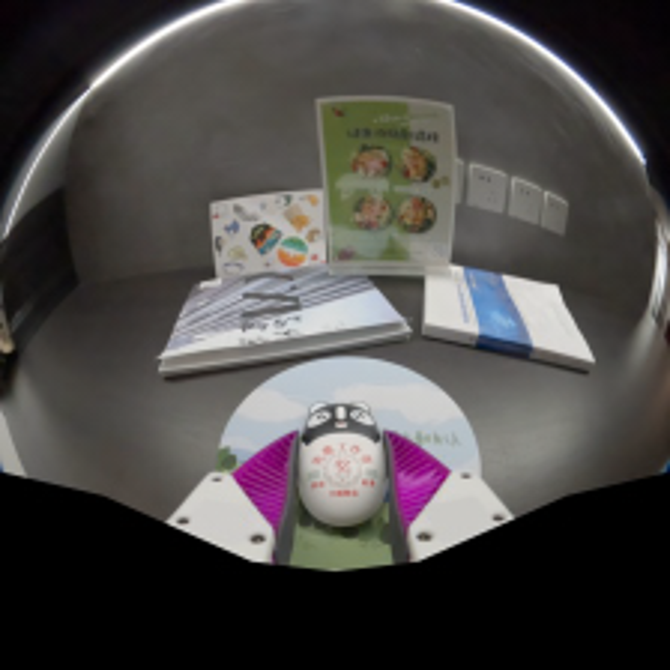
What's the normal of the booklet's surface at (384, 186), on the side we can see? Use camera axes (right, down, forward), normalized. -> [-0.09, 0.60, -0.80]
